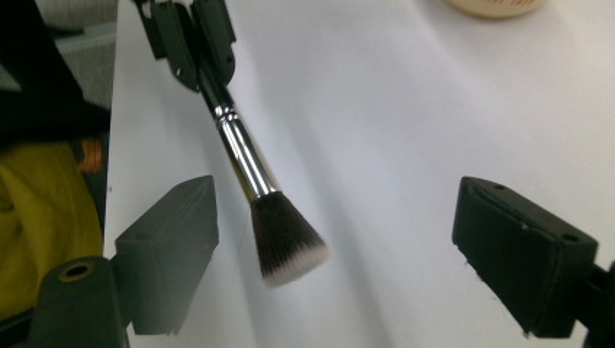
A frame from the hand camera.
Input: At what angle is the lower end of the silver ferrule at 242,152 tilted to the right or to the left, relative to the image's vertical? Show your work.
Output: Ends: lower 265,196; upper 219,106
Result: 27° right.
